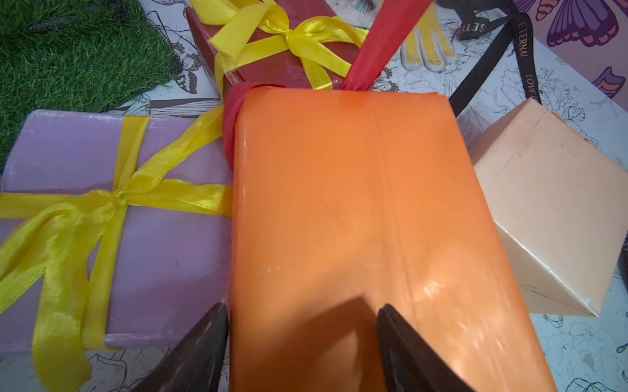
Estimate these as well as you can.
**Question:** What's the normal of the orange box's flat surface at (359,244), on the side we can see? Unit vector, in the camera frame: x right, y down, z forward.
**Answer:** (0.19, -0.35, -0.92)

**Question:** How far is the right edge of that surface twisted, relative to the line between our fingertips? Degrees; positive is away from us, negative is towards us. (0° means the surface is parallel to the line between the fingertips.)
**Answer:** 9

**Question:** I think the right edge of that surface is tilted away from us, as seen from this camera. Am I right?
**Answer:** Yes.

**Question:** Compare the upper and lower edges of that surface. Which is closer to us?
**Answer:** The lower edge.

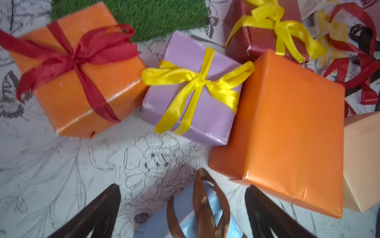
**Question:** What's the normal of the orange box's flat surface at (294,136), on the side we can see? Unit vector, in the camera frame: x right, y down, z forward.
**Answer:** (0.20, -0.20, -0.96)

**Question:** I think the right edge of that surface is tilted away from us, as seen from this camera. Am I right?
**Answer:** Yes.

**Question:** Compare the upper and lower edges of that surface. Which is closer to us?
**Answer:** The lower edge.

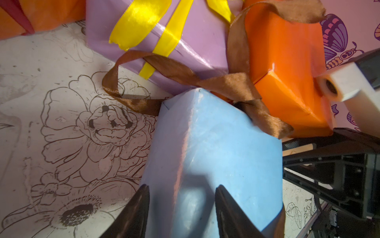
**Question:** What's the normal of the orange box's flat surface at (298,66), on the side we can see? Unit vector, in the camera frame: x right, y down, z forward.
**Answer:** (0.52, -0.15, -0.84)

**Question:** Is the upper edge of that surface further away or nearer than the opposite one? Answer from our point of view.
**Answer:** Further away.

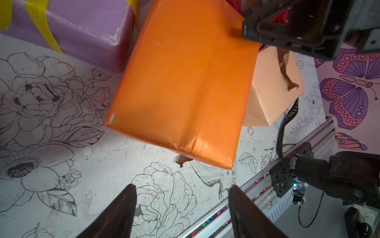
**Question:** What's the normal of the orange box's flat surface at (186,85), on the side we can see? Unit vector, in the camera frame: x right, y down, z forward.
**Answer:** (0.46, -0.05, -0.89)

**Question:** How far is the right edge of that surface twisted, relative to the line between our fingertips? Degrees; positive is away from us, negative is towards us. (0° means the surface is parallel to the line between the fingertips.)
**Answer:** 25

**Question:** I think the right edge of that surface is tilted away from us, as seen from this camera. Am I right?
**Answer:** Yes.

